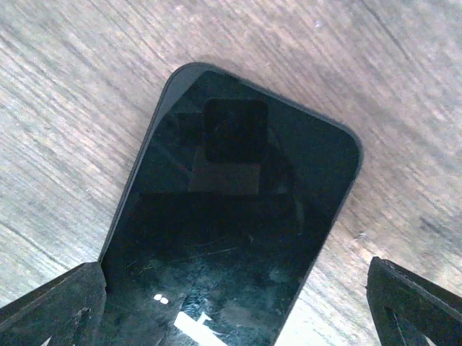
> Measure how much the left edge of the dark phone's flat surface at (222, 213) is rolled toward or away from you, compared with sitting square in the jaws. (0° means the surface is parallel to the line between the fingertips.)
3 degrees toward
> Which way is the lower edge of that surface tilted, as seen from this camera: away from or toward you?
away
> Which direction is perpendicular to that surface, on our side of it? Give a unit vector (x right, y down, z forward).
x=0.04, y=0.13, z=-0.99
